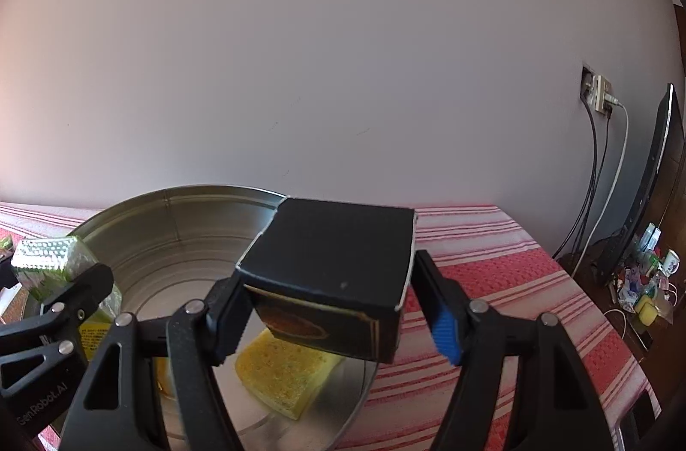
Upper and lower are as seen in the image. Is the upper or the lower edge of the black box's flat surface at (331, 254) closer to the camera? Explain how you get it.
Normal (right, down, forward): [-0.05, -0.74, -0.67]
Result: The lower edge.
